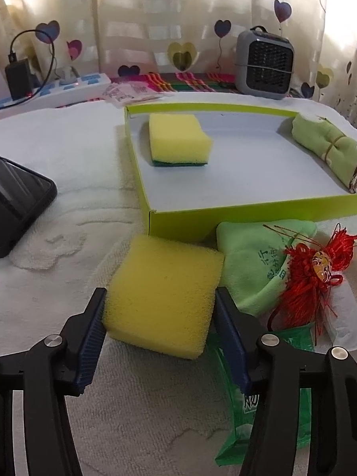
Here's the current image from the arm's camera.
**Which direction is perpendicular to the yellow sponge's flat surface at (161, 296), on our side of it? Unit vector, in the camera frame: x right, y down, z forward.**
[0.09, -0.66, -0.75]

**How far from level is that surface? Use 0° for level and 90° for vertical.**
6 degrees

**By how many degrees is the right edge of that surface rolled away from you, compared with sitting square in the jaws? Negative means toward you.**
1

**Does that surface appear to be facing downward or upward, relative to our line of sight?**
up

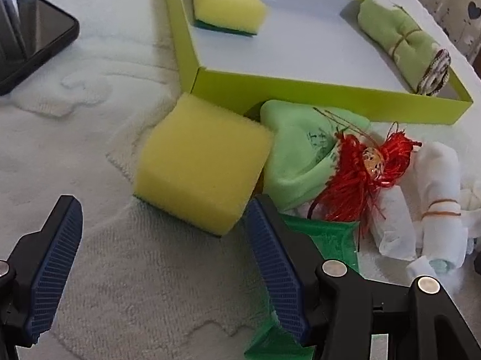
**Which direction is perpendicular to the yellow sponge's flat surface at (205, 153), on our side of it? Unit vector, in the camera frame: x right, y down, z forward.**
[0.38, -0.61, -0.69]

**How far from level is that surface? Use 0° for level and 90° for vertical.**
11 degrees

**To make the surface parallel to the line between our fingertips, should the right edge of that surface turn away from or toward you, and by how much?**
turn it 12 degrees toward me

